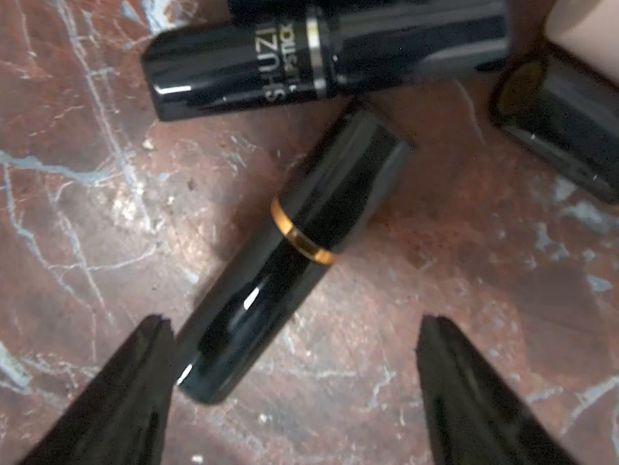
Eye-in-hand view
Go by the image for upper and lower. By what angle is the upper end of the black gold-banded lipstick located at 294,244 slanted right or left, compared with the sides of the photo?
35° right

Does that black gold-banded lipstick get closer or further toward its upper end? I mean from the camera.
Closer

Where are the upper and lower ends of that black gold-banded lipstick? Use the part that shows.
382,116 and 187,398

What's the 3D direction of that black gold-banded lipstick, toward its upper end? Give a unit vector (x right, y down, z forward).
[0.58, -0.74, -0.35]

